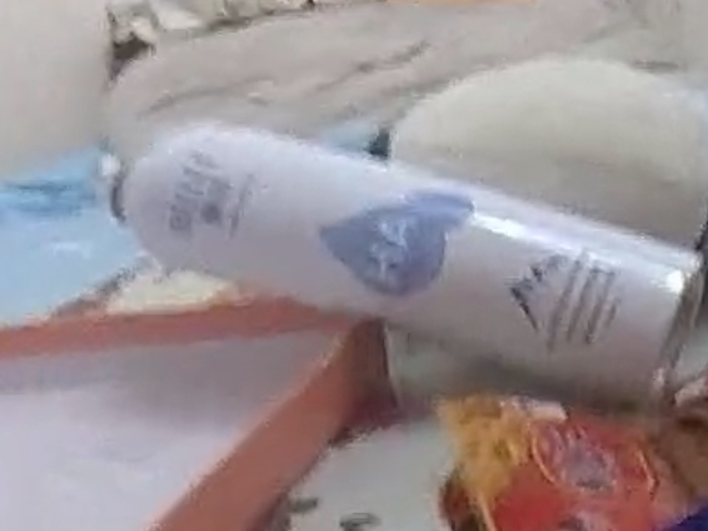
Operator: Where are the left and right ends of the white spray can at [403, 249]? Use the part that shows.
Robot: [122, 169] and [680, 351]
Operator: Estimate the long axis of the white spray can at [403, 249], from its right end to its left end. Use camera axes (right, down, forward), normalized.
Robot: (-0.87, -0.32, 0.38)
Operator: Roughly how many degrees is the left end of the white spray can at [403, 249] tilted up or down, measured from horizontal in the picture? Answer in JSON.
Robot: {"direction": "up", "degrees": 18}
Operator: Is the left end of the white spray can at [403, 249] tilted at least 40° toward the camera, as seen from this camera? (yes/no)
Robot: No.
